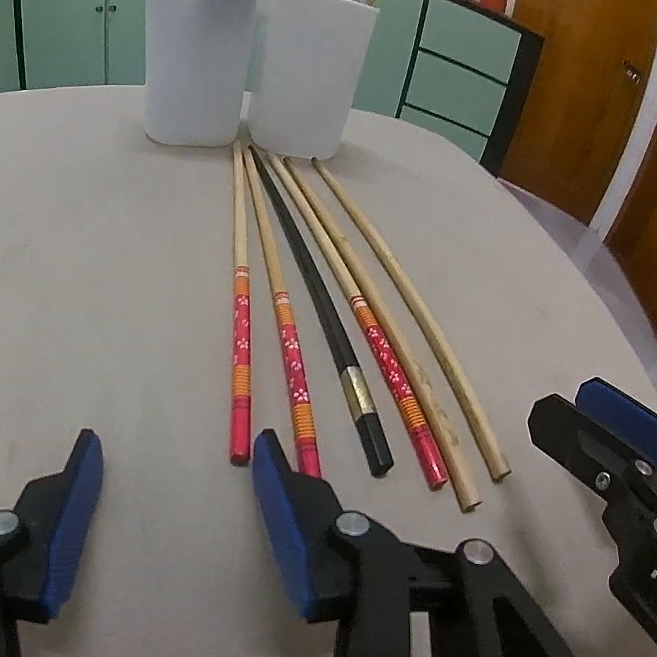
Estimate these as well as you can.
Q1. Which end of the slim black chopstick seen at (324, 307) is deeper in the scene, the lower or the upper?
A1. the upper end

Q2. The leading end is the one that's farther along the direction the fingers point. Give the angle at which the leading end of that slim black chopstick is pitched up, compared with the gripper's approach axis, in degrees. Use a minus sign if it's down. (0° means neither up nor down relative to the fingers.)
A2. 31

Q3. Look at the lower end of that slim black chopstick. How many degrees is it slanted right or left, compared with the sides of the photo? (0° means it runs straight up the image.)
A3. right by 22°

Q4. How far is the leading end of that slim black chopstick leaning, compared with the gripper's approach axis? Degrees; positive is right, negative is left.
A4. -3

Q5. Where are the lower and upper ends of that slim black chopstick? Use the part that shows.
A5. (383, 475) and (250, 146)

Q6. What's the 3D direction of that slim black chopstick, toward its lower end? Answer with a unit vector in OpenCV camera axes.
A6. [0.28, 0.71, -0.64]

